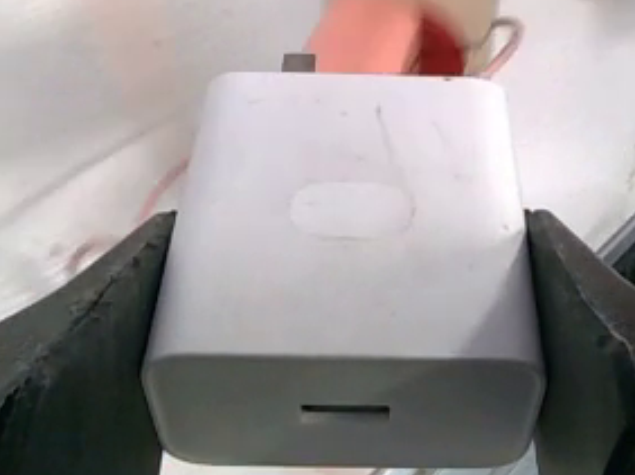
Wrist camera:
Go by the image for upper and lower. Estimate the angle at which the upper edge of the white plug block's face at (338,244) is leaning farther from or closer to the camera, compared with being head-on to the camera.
32° farther.
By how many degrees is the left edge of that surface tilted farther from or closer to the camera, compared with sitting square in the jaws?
3° closer.
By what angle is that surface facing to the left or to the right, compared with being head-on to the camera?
0°.
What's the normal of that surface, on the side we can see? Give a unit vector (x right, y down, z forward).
x=-0.01, y=-0.54, z=-0.84
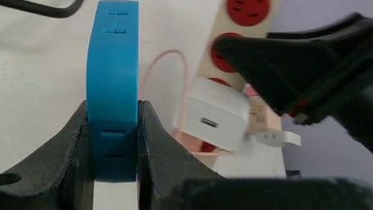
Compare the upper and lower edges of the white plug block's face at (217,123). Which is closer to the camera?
Upper.
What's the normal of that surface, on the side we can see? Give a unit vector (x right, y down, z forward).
x=-0.21, y=0.30, z=-0.93
